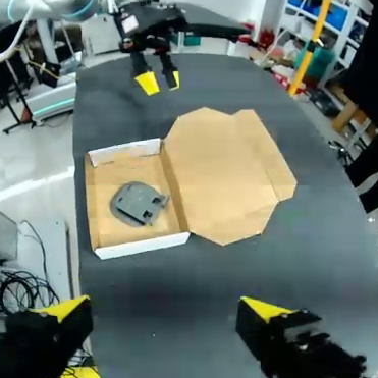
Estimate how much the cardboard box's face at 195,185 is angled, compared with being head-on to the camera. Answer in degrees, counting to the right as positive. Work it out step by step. Normal (right, down, forward): x=-0.13, y=-0.43, z=-0.90
Result: -7
